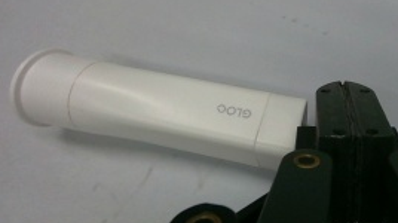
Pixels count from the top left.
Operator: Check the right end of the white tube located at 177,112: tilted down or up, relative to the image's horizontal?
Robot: Down.
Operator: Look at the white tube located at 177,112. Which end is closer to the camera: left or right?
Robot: The right end.
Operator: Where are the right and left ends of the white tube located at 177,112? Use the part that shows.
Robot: 301,136 and 11,80
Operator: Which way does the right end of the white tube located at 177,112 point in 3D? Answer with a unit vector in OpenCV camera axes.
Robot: x=0.91, y=0.19, z=-0.38
